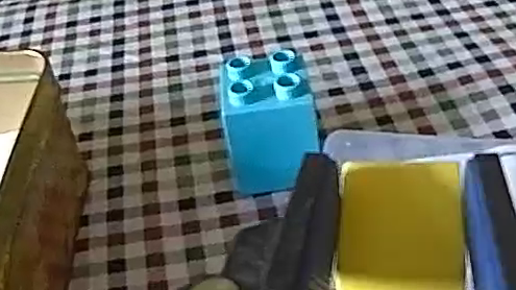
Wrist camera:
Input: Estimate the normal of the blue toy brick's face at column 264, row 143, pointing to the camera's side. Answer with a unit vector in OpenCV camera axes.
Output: (0.02, 0.61, -0.79)
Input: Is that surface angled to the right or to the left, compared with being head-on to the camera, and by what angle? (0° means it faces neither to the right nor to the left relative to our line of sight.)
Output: 2° right.
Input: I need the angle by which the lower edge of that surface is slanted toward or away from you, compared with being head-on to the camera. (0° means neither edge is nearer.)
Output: 38° away.
